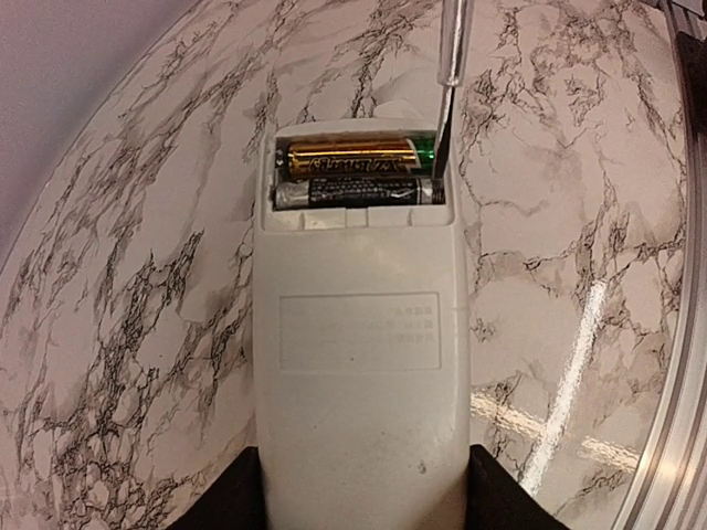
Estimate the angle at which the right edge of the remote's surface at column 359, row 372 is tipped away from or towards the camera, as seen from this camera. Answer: Towards the camera by 3°.
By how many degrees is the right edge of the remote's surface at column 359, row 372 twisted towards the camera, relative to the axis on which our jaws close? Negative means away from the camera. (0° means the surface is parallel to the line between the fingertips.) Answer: 1
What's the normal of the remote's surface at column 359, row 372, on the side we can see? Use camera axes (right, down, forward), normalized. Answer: [-0.06, -0.20, -0.98]
